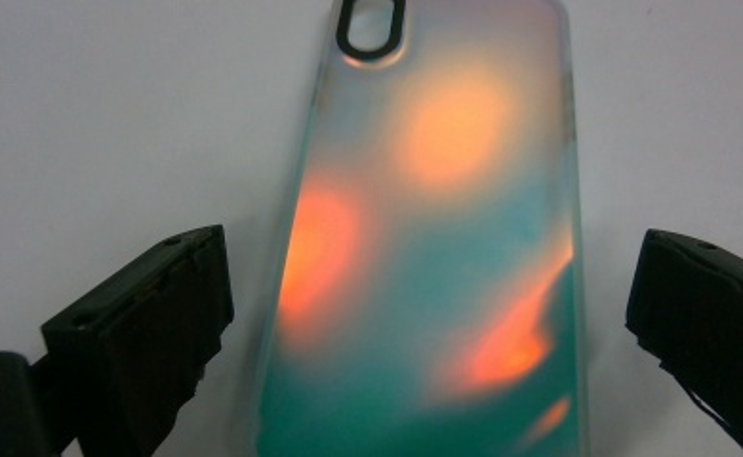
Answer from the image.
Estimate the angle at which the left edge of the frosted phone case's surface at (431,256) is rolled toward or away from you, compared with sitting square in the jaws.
0 degrees

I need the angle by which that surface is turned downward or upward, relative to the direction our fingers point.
up by 37 degrees

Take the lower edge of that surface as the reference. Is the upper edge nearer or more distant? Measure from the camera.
more distant

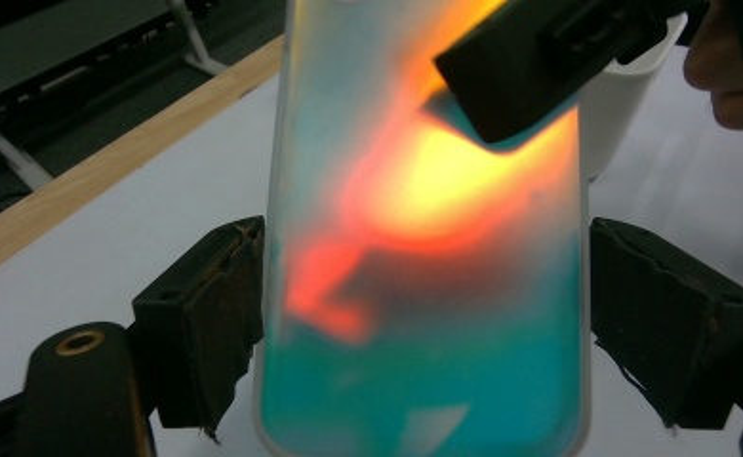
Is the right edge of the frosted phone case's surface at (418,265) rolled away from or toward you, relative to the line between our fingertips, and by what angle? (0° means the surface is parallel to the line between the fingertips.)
toward by 2 degrees

